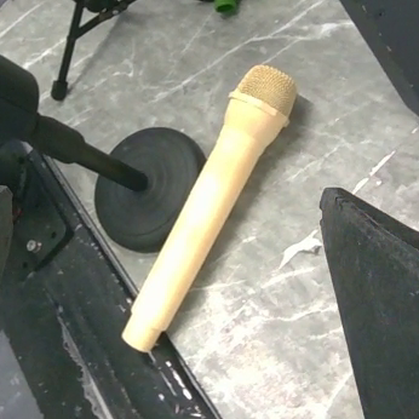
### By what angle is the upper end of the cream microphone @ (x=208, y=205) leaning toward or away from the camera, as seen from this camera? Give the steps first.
Ends: upper (x=279, y=70); lower (x=132, y=347)
Axis, lower to upper (right, down, forward): (0.47, -0.87, -0.12)
Result: 7° toward the camera.

